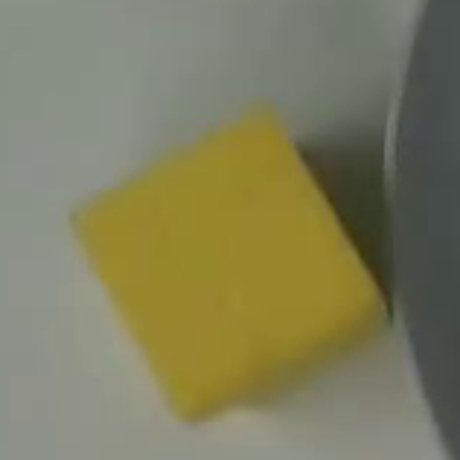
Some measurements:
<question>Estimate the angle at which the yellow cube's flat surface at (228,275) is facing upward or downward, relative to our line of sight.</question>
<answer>8 degrees upward</answer>
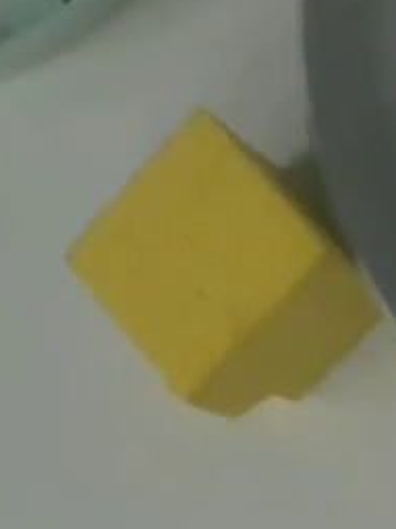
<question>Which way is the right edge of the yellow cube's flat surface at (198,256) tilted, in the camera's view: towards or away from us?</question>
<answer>towards us</answer>
